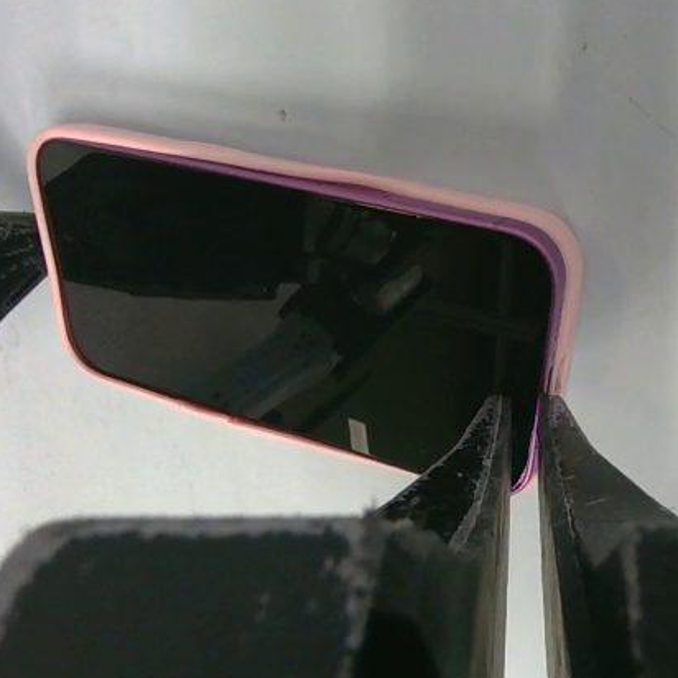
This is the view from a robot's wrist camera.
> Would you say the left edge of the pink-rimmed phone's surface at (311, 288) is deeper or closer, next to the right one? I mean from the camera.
Deeper.
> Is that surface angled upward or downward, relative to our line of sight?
Down.
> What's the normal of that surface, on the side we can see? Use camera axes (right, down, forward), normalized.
x=-0.50, y=0.42, z=-0.76
